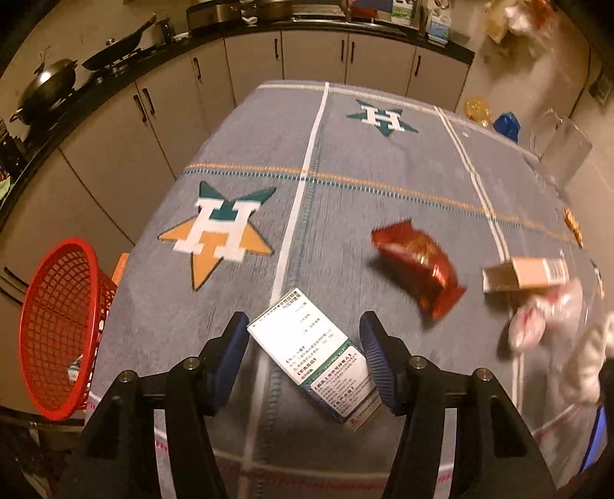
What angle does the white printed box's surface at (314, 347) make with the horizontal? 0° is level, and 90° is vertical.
2°
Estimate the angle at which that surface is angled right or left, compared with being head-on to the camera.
right by 5°
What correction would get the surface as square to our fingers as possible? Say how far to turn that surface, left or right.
turn it left by 3°
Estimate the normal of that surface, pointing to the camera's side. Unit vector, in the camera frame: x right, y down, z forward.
[0.06, -0.50, -0.86]
